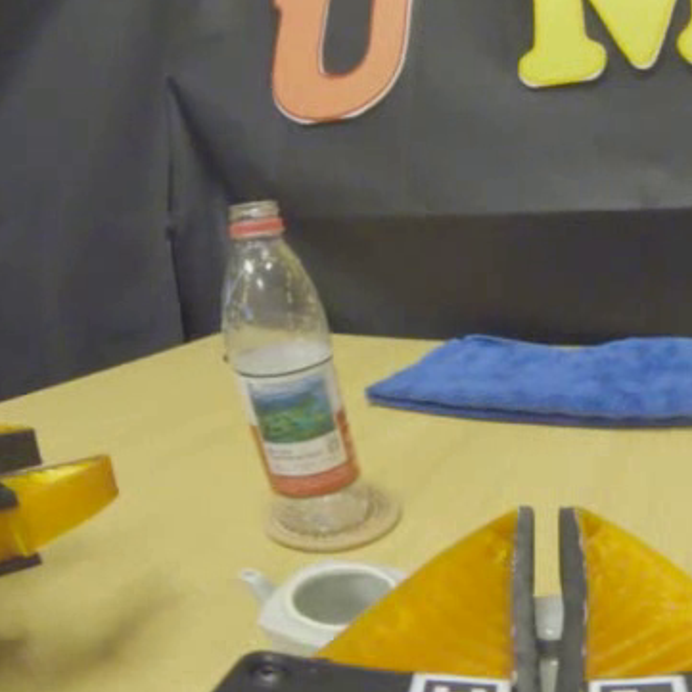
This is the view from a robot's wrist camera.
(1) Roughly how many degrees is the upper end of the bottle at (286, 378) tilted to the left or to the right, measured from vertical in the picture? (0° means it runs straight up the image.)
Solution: left by 15°
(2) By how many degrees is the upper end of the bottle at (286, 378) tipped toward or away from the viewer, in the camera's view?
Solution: toward by 15°
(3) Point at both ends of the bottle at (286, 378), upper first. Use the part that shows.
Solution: (249, 202) and (341, 548)
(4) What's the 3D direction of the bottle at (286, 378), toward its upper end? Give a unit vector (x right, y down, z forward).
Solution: x=-0.19, y=-0.96, z=-0.20
